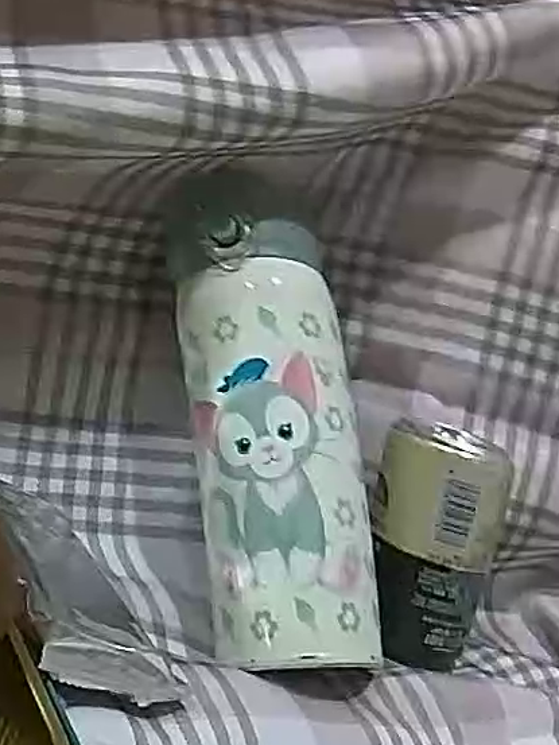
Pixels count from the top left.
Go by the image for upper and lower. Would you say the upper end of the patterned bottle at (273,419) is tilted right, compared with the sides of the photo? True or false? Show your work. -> Ends: upper (222,173); lower (300,669)
Result: False.
